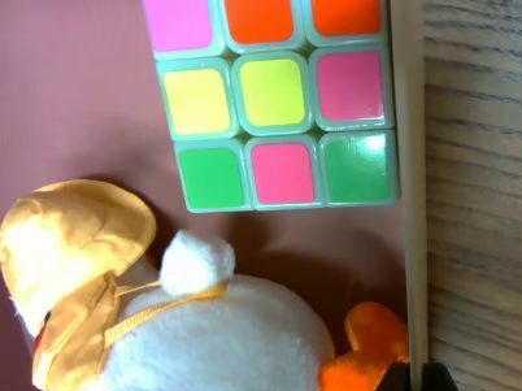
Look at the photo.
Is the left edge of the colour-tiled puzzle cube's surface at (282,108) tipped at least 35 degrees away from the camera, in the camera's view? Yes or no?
no
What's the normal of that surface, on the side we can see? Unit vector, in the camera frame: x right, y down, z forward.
[-0.38, 0.24, -0.90]
